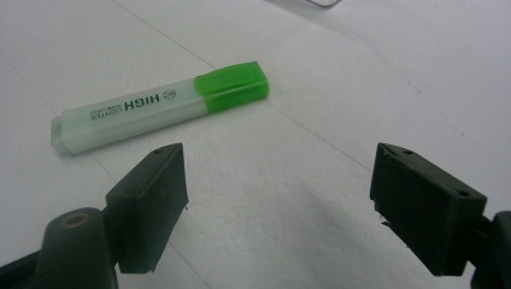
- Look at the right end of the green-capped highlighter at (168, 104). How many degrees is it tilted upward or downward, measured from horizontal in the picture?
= 16 deg up
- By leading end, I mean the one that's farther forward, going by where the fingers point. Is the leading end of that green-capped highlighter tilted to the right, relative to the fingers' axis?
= yes
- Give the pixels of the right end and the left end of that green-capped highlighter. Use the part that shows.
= (266, 77) and (49, 138)
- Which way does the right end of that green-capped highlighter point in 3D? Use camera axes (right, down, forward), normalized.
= x=0.93, y=-0.30, z=0.19
